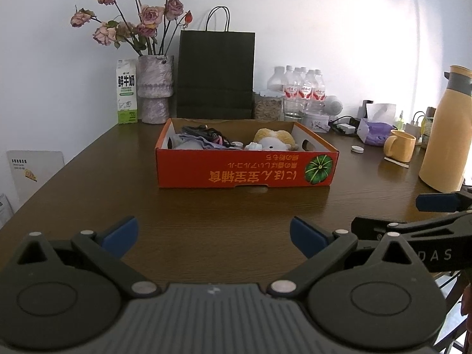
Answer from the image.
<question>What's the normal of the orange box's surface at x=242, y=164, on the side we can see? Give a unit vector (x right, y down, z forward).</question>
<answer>x=0.15, y=0.50, z=-0.85</answer>
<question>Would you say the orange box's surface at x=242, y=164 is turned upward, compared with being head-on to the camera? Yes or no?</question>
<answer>No</answer>
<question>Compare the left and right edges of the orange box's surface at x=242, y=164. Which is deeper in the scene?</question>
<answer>The right edge</answer>
